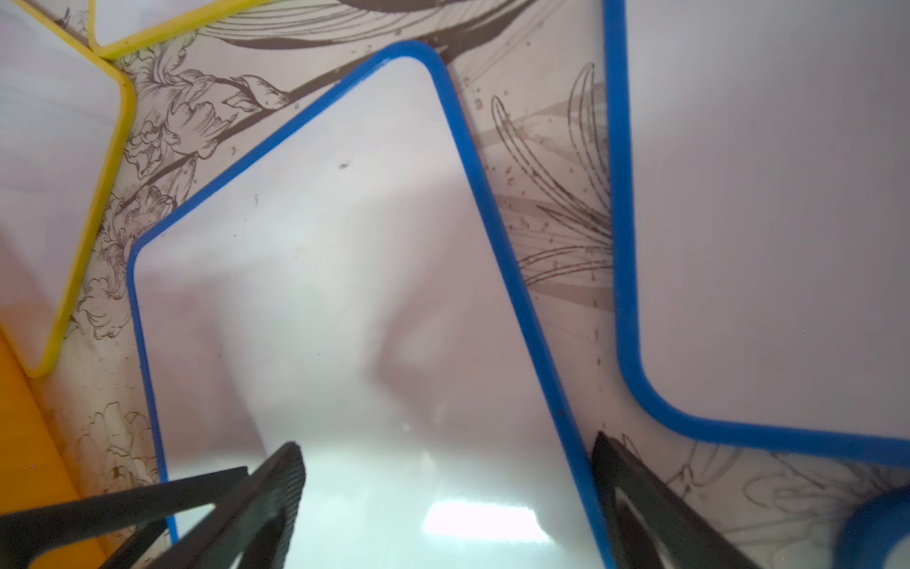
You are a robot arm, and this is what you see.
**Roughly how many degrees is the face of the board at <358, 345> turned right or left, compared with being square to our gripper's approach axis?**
24° left

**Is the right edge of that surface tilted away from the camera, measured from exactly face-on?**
No

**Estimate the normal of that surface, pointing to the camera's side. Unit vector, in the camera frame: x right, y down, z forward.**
x=-0.34, y=-0.01, z=-0.94

